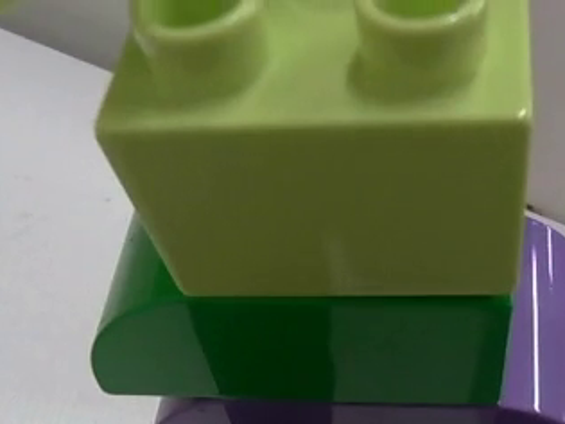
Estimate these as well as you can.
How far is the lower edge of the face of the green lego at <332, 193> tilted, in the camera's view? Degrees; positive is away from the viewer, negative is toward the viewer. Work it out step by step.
Normal (right, down, forward): x=-0.11, y=0.69, z=-0.71
Result: 42
